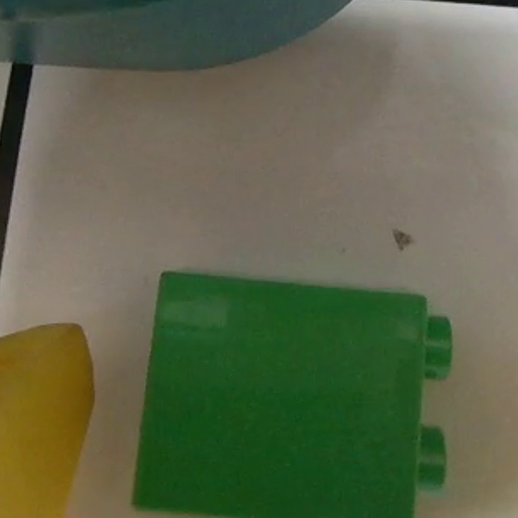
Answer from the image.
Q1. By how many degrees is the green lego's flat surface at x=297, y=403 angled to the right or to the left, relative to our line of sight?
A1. left by 1 deg

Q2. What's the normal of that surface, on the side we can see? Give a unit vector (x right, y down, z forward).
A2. [-0.08, 0.03, -1.00]

